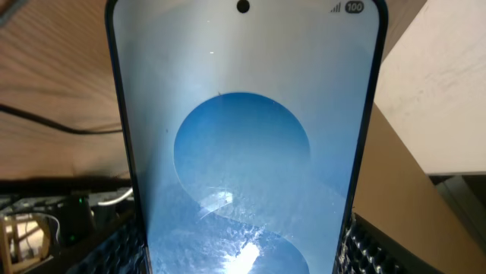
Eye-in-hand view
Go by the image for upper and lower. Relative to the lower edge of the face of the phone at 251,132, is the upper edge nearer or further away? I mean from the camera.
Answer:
Nearer.
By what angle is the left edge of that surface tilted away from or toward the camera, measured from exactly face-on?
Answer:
Away by 1°.
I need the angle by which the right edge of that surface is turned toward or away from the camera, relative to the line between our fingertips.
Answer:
Toward by 2°.
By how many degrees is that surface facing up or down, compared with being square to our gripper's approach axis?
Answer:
Up by 7°.
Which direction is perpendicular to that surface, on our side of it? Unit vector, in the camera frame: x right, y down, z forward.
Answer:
x=-0.05, y=0.33, z=-0.94
